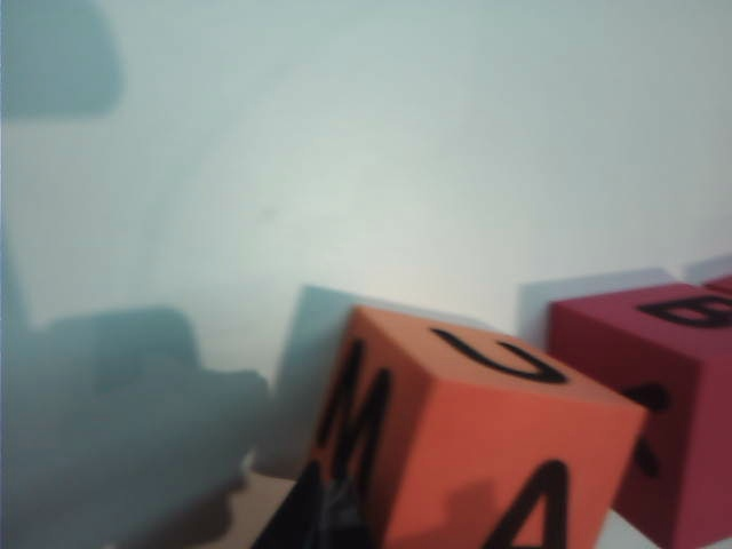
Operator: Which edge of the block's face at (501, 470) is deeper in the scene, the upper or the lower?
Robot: Lower.
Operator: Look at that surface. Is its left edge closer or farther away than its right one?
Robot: Closer.
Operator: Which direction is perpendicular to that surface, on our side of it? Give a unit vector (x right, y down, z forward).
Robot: [0.32, 0.16, -0.93]
